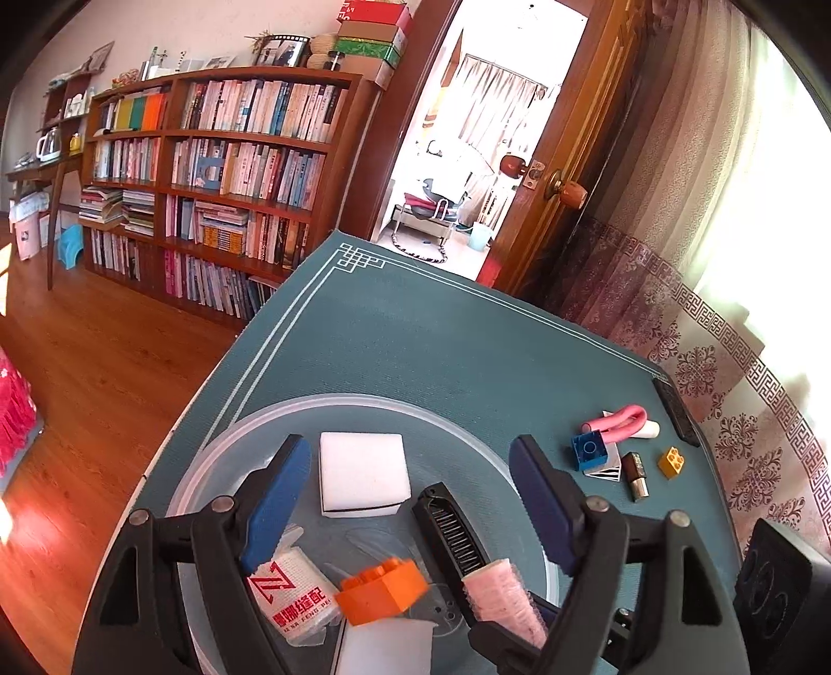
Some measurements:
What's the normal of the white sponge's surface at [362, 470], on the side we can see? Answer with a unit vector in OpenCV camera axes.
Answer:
(0.42, -0.65, -0.63)
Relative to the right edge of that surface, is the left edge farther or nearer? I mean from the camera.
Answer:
Nearer.
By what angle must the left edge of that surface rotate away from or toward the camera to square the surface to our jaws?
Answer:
Turn it away from the camera by 24°.
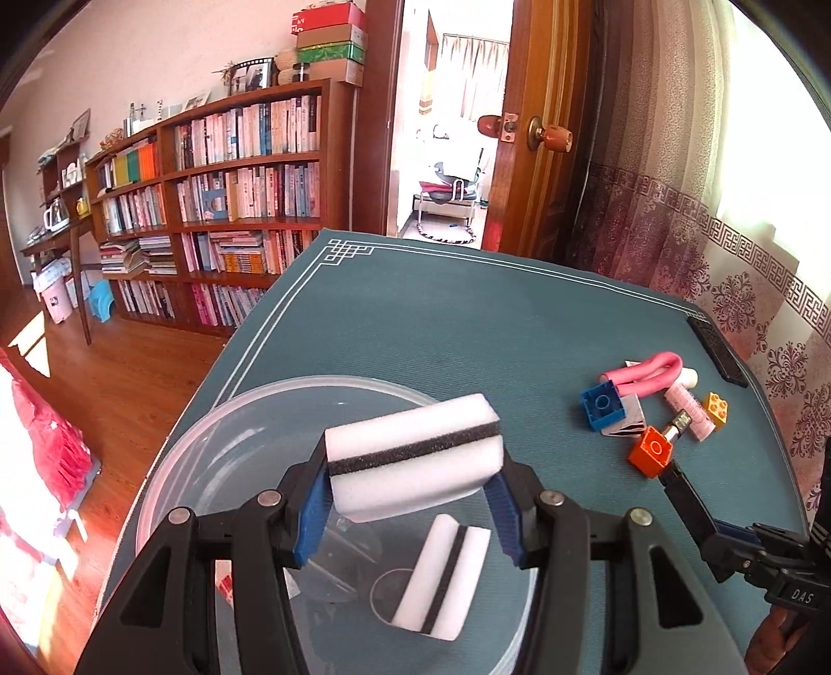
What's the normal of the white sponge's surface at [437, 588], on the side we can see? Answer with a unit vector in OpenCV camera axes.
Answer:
(0.14, -0.75, -0.65)
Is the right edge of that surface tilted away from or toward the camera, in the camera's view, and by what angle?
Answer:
Away from the camera by 12°.
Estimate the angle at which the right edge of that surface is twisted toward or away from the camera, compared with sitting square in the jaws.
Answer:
Away from the camera by 7°.
